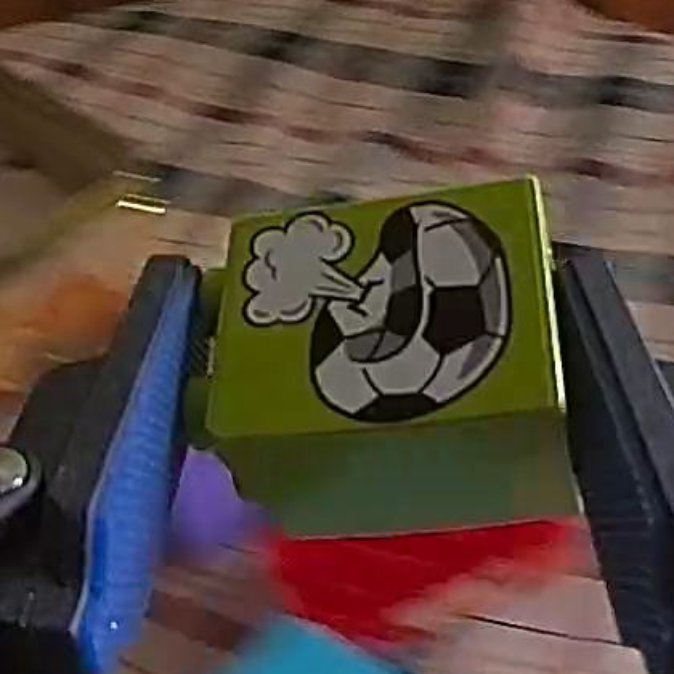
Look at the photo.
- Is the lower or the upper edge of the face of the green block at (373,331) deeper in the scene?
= The upper edge.
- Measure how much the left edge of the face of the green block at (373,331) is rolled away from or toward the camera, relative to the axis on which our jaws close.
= 14° away from the camera.
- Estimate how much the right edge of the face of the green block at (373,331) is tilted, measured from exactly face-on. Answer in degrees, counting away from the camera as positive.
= -16
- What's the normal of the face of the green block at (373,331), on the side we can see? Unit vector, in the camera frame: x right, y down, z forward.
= (-0.26, -0.51, -0.82)
